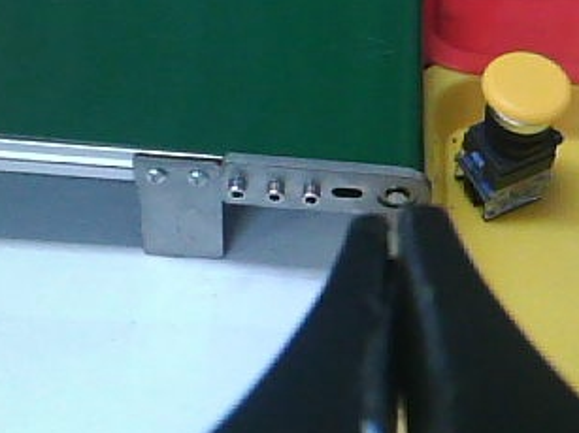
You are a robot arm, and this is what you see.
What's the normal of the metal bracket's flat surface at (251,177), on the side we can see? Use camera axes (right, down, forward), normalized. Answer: [-0.09, 0.83, -0.55]
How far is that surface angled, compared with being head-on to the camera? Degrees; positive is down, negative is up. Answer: 55
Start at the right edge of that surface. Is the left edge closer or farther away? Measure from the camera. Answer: farther away
